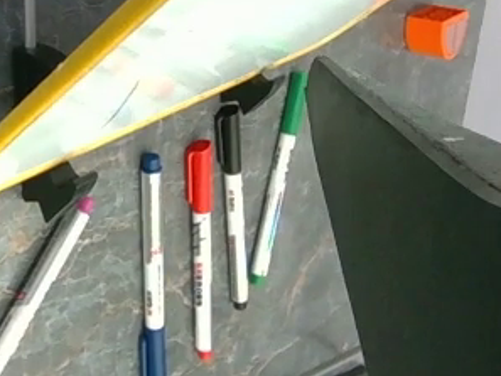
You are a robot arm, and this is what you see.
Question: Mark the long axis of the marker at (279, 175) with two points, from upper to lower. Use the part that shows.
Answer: (301, 71) and (255, 284)

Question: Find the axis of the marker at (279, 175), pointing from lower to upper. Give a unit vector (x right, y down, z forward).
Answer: (0.24, -0.97, -0.11)

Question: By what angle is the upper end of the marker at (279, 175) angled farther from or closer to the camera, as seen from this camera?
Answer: 5° closer to the camera.

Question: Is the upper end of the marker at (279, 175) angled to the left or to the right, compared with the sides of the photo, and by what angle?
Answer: 12° to the right.

